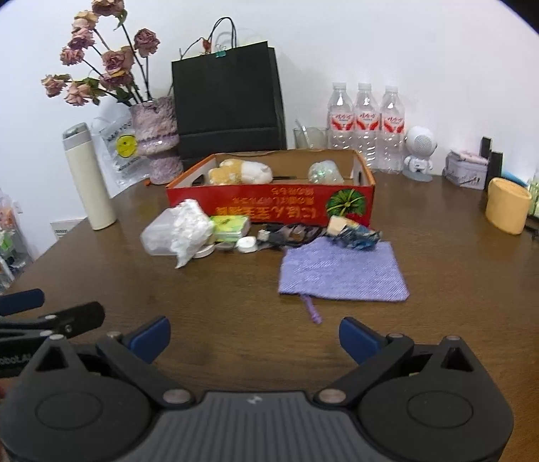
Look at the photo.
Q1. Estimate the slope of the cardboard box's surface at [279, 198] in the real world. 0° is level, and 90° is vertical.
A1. 88 deg

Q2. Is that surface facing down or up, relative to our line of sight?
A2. down

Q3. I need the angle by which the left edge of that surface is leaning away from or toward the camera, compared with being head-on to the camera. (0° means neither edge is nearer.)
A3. away from the camera by 9 deg

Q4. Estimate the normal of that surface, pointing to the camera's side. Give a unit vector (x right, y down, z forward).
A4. (-0.17, 0.54, -0.83)

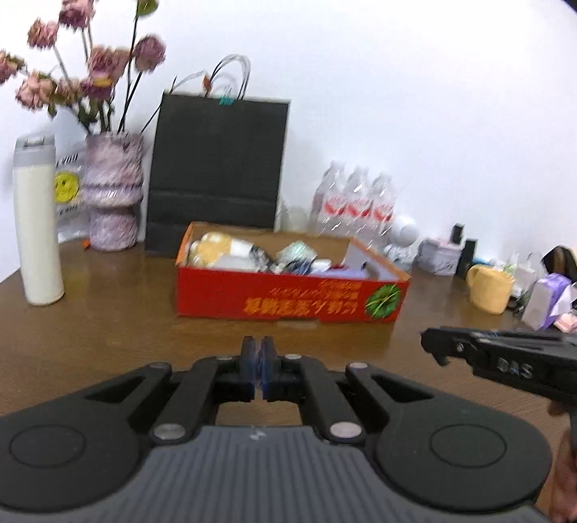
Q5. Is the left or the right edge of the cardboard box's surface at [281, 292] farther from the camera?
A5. the right edge

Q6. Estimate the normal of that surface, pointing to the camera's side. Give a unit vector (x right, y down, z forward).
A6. (0.21, 0.39, -0.90)

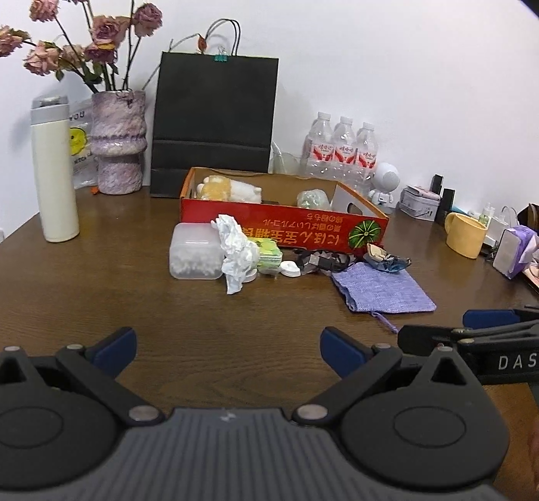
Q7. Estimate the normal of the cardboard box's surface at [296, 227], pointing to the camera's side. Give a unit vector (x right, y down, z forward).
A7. (0.16, 0.50, -0.85)

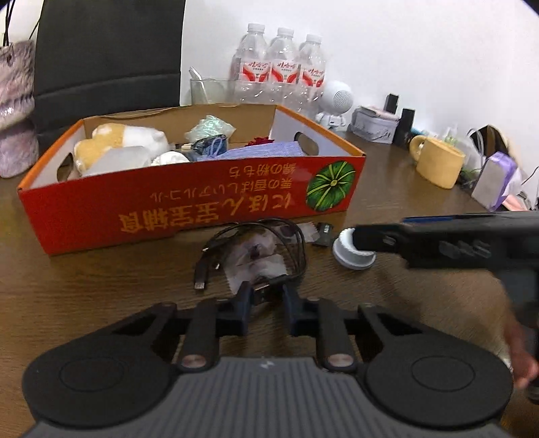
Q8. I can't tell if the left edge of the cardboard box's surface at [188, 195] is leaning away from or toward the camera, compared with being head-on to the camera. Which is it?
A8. toward the camera

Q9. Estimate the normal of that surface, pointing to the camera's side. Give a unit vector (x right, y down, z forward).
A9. (0.38, 0.62, -0.69)

